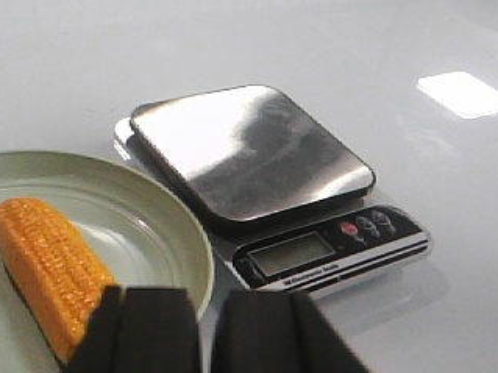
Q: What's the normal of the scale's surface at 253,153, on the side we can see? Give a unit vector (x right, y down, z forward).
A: x=0.19, y=-0.79, z=-0.59
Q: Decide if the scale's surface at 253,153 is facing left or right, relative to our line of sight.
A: Right.
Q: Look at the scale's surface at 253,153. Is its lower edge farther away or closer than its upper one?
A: Closer.
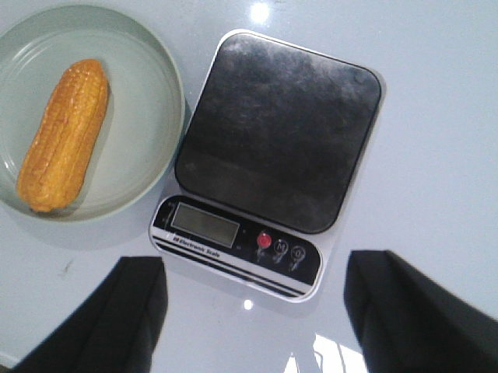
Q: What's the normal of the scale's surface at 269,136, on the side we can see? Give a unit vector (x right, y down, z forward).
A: x=-0.07, y=-0.08, z=-0.99
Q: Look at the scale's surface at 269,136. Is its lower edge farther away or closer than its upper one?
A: Closer.
